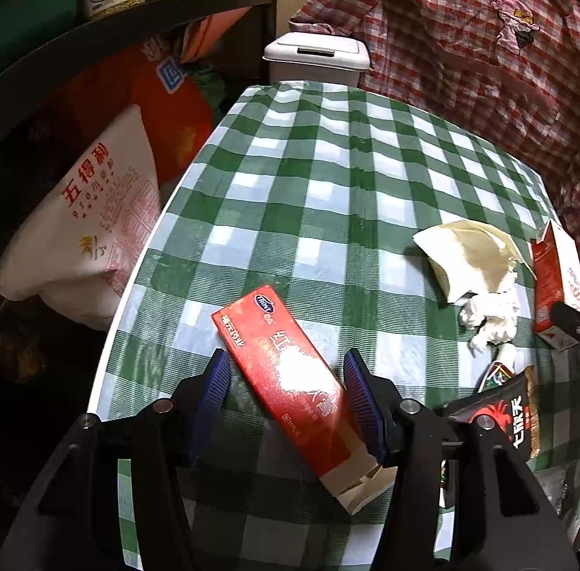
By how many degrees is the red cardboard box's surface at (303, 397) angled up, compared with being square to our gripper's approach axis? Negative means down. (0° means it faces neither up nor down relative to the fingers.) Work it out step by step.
Normal (right, down, forward): x=-0.03, y=-0.43, z=-0.90
Fingers: x=-0.02, y=-0.26, z=0.96
Result: 41

